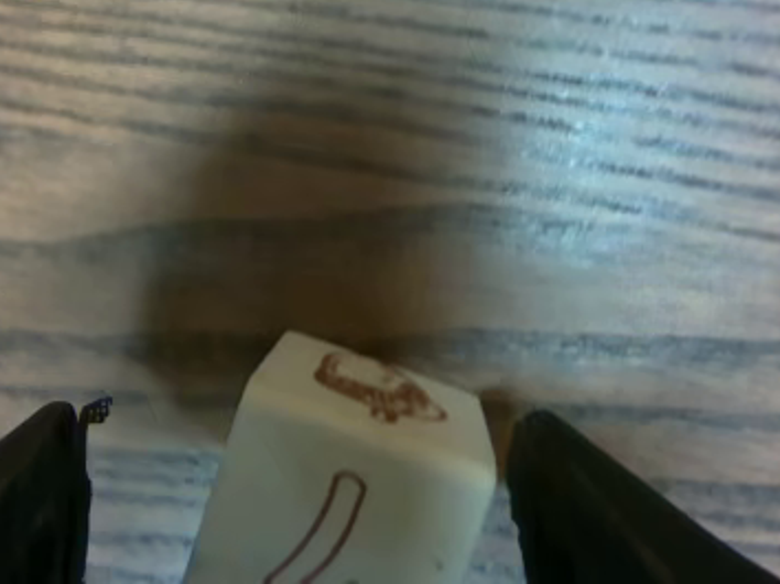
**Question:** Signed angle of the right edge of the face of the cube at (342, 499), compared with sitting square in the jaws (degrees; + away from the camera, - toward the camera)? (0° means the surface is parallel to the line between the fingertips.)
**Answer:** -8

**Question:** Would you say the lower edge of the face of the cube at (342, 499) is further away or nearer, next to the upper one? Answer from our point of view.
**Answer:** Further away.

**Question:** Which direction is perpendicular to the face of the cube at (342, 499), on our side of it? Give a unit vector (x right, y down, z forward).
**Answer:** (-0.04, 0.10, -0.99)

